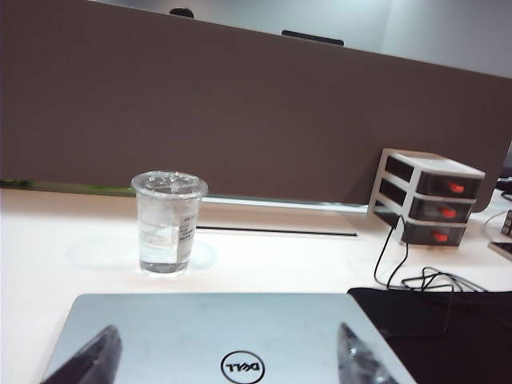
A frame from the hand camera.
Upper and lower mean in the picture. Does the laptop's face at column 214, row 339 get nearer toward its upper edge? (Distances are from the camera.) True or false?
False.
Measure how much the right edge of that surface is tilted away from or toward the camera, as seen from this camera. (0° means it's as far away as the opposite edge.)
8 deg away.
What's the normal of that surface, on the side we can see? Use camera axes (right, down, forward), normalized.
x=0.14, y=-0.94, z=-0.30
